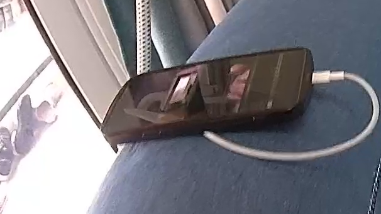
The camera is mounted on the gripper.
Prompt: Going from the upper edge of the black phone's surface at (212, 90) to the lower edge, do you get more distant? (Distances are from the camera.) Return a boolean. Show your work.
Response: Normal (right, down, forward): x=-0.35, y=-0.75, z=-0.56
Result: false

